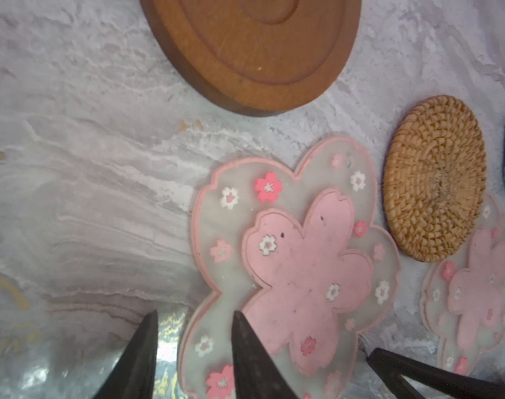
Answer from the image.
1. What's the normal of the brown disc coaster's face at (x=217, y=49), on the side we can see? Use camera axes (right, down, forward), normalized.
[0.59, -0.01, -0.81]
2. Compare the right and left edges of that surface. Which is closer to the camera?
The left edge.
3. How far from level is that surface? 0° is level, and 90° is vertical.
6 deg.
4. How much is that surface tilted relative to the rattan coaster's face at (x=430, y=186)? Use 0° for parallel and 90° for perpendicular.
7 deg.
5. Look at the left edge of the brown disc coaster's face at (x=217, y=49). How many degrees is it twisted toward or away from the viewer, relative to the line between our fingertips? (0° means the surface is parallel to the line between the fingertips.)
22 deg toward the viewer.
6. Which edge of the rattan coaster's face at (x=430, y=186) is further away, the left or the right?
The right edge.
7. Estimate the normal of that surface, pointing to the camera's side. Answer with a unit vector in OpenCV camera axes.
[0.54, 0.10, -0.84]
